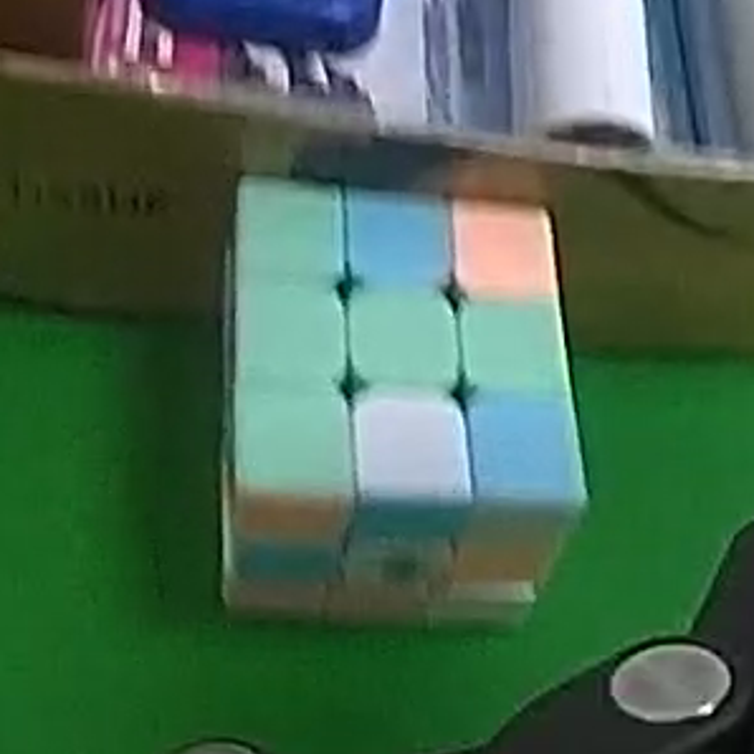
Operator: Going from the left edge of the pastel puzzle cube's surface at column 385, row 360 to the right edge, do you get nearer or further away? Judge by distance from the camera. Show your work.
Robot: Normal (right, down, forward): (0.14, -0.42, -0.90)
Result: further away
